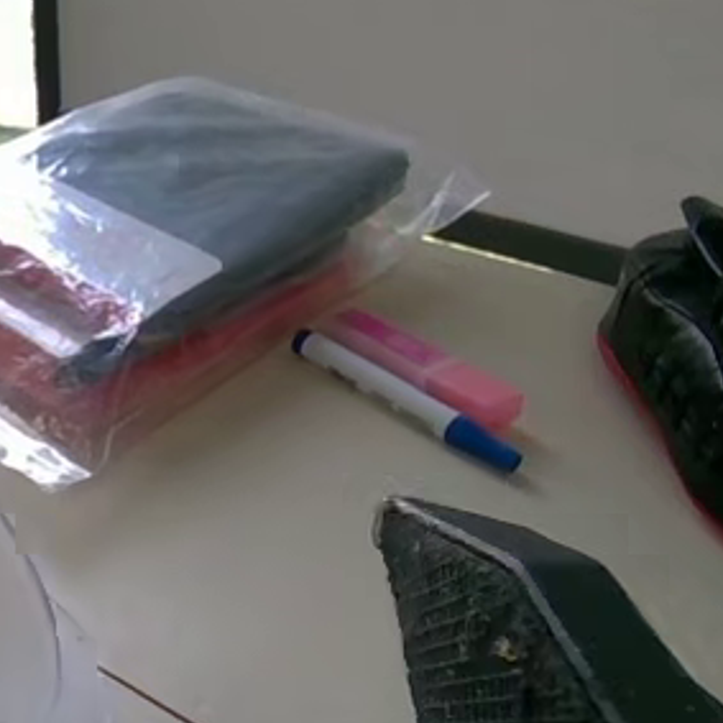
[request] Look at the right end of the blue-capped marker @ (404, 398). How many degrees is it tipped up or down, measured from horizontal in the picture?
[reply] down by 31°
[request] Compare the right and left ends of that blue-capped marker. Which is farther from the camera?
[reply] left
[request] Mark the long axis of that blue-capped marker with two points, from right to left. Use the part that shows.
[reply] (519, 466) and (297, 335)
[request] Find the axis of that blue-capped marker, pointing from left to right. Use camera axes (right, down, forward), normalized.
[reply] [0.71, 0.44, -0.55]
